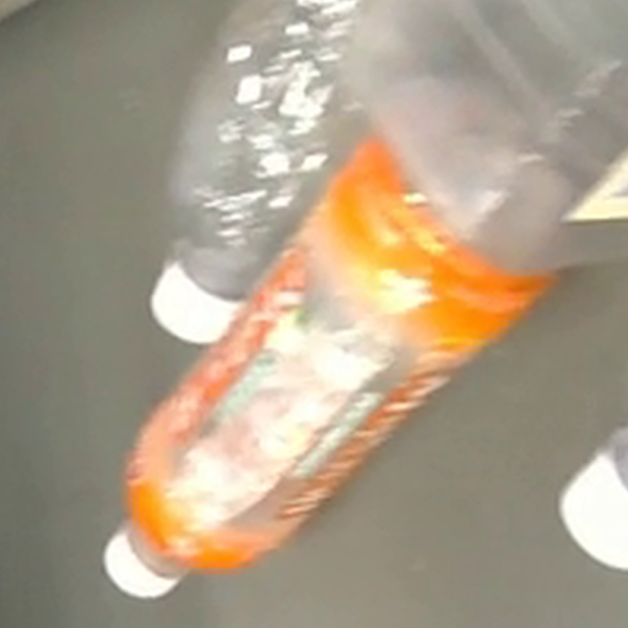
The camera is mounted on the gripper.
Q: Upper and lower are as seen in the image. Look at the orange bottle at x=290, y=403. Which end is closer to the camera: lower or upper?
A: Upper
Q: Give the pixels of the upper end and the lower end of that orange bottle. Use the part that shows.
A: x=463, y=200 and x=129, y=592
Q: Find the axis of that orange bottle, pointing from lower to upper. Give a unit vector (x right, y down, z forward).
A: (0.53, -0.64, -0.56)
